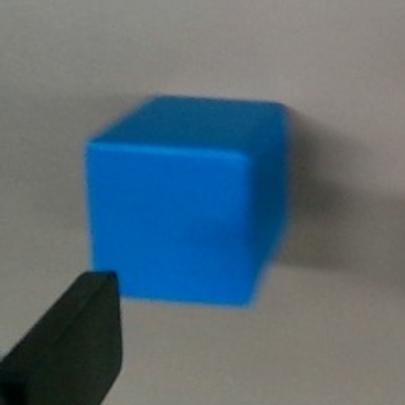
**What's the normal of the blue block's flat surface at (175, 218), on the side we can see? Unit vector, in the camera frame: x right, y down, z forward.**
(-0.27, 0.38, -0.88)

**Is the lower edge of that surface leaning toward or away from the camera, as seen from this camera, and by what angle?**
25° away.

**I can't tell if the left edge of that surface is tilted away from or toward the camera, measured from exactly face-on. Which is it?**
Away.

